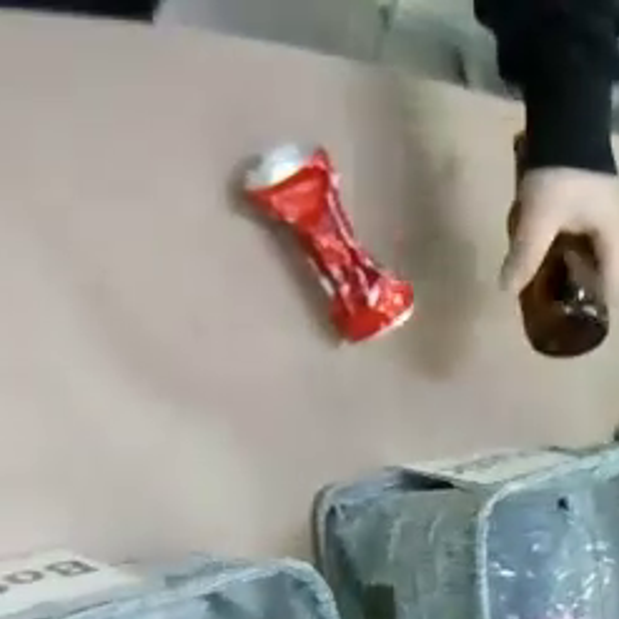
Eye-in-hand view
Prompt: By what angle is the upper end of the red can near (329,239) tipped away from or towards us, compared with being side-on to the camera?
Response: 6 deg towards.

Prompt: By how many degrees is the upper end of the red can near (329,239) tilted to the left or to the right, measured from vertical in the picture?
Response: 31 deg left.

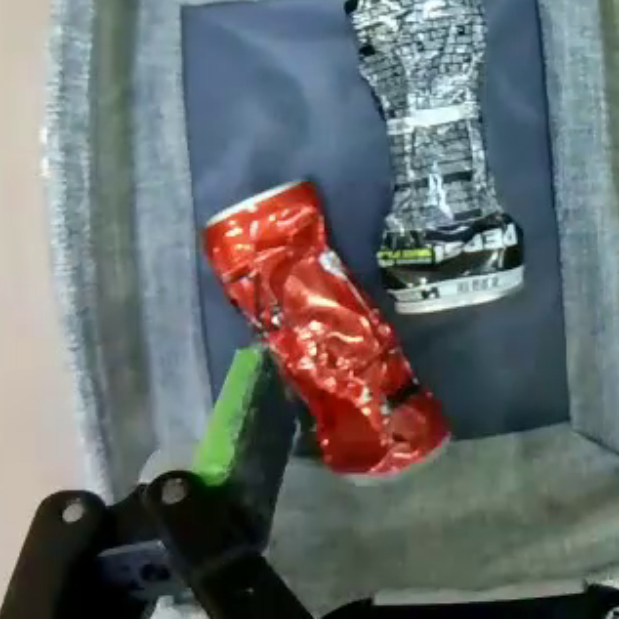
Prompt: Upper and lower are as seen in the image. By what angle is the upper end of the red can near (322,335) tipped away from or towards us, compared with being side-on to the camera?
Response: 11 deg towards.

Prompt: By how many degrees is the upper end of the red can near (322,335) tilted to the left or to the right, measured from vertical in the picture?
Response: 31 deg left.

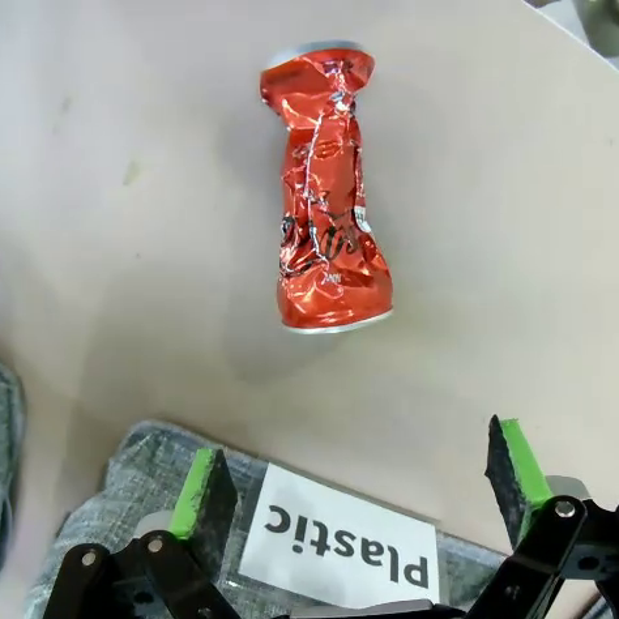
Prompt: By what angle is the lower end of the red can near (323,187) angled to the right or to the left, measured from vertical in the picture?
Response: 6 deg right.

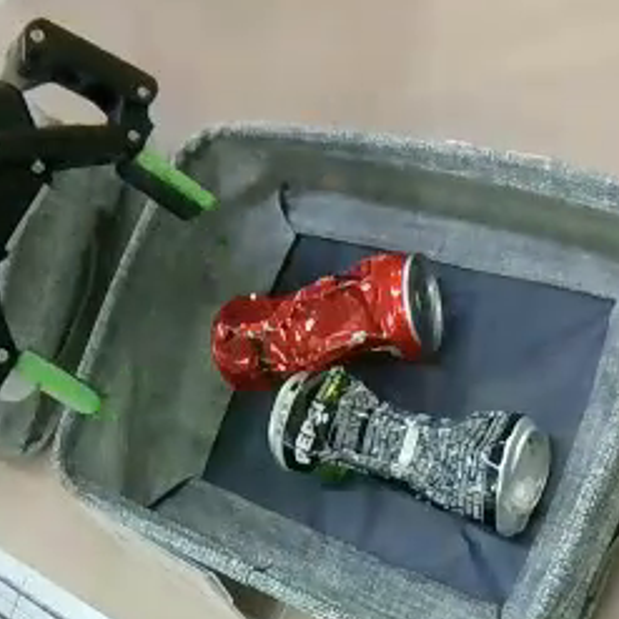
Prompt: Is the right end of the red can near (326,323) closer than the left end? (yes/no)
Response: Yes.

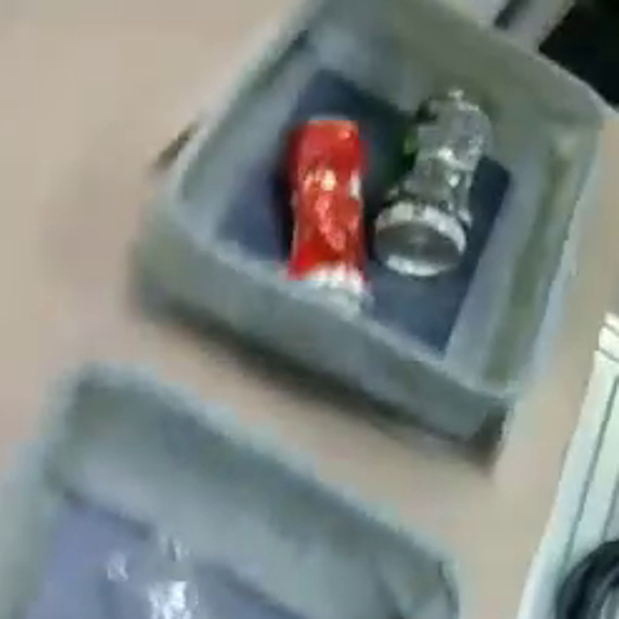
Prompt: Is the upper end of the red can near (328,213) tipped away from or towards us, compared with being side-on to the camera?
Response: Away.

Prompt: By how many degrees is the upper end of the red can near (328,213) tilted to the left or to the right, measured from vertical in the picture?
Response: 1 deg left.

